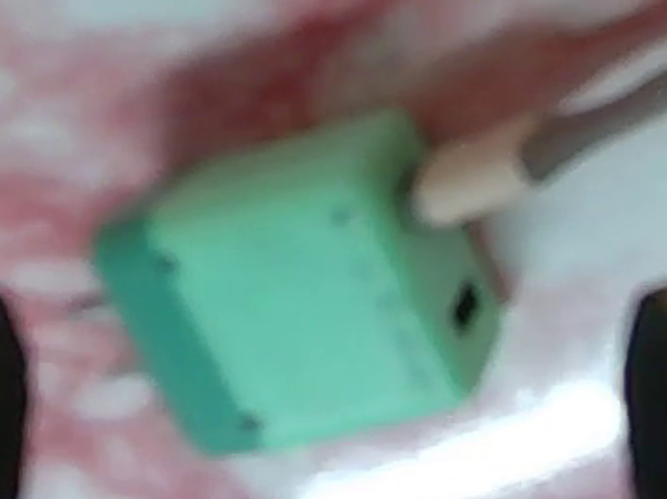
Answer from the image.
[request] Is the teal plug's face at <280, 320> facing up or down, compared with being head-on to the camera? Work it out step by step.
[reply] Normal (right, down, forward): [-0.30, 0.41, -0.86]
Result: Down
